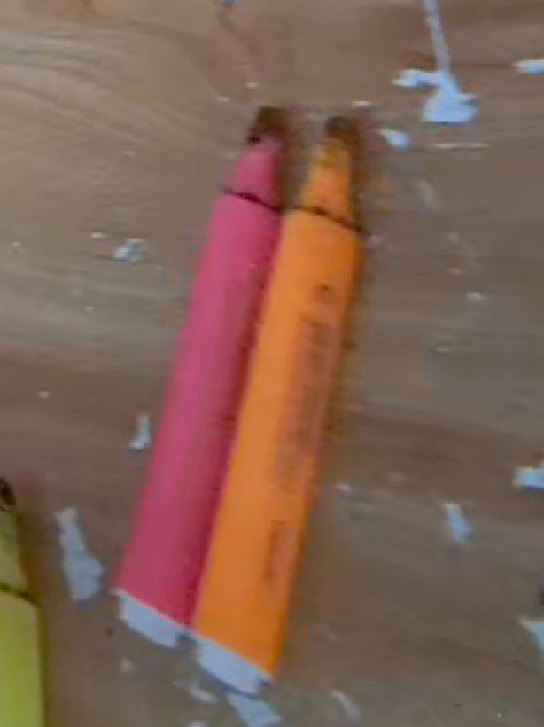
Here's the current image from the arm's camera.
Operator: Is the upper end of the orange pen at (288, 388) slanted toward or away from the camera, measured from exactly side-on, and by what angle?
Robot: 9° away
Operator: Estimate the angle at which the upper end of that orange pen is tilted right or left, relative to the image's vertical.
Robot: 12° right
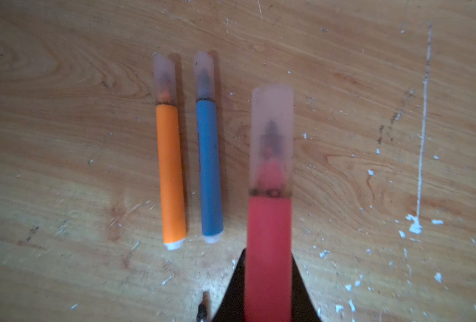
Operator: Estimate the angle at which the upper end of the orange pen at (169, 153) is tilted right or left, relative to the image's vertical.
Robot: 3° left
